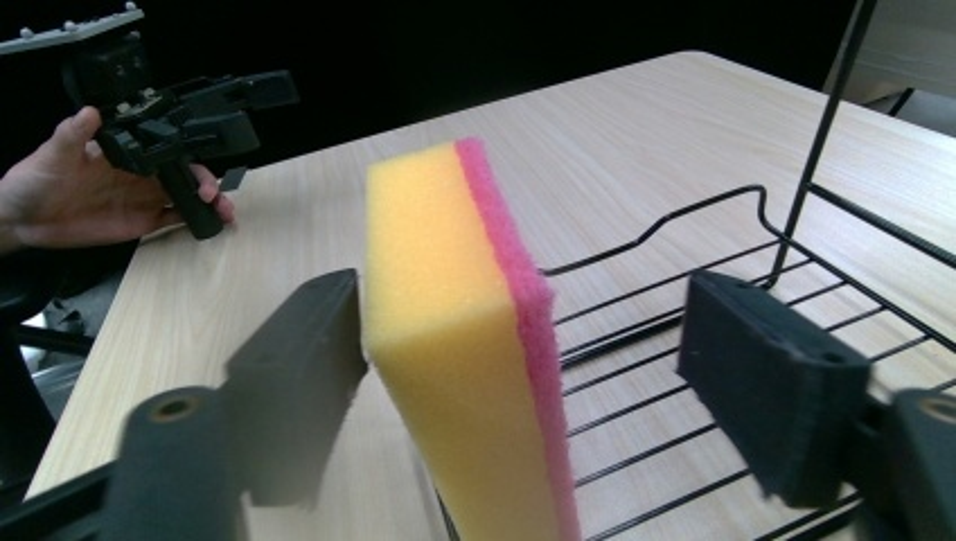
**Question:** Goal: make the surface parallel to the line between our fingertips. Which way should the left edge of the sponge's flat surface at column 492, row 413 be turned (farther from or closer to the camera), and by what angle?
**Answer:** Turn it 9 deg farther from the camera.

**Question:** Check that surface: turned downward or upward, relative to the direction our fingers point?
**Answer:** Down.

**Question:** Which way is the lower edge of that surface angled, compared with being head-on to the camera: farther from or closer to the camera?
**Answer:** Farther.

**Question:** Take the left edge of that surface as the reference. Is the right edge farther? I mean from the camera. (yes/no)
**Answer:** Yes.

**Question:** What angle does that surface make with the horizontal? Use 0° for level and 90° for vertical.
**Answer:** 86 deg.

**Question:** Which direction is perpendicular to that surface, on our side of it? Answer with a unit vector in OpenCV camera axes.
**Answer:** [0.16, 0.55, -0.82]

